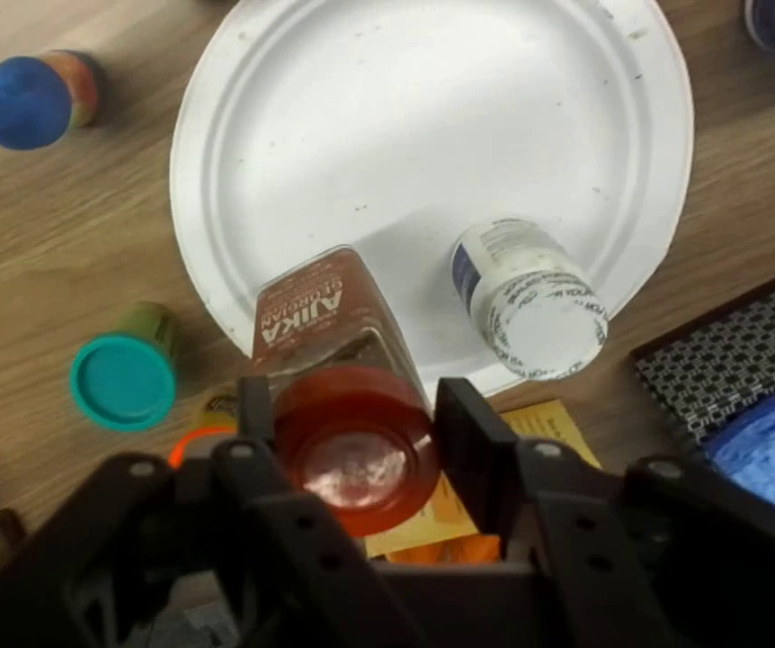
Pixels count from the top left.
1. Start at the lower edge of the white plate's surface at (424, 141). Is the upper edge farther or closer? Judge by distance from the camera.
Closer
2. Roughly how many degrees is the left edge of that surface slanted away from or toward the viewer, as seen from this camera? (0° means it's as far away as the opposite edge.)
Toward by 9 deg
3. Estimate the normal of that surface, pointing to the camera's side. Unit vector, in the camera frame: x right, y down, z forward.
[0.11, 0.45, -0.89]
